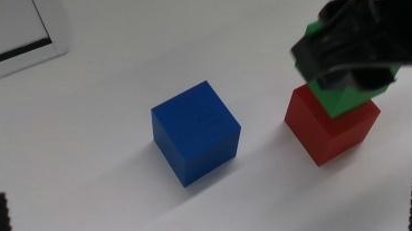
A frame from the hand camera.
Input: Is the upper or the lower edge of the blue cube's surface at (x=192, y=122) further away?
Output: upper
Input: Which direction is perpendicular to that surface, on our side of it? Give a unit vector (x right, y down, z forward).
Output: (0.06, -0.38, -0.92)
